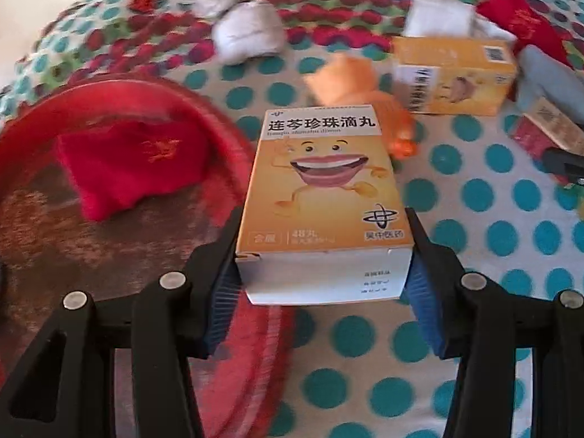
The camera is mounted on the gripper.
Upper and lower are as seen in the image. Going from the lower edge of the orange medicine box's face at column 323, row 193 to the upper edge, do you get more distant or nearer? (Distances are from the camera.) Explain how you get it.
Normal (right, down, forward): (-0.11, -0.61, -0.79)
Result: More distant
